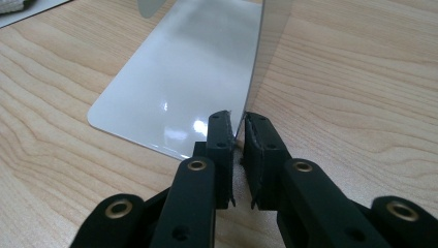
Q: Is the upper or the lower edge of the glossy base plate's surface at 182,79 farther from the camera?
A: Upper
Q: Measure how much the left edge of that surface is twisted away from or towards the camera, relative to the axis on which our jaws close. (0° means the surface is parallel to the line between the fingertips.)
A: Away by 2°
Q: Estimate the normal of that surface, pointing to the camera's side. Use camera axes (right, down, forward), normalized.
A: x=-0.02, y=-0.50, z=-0.87
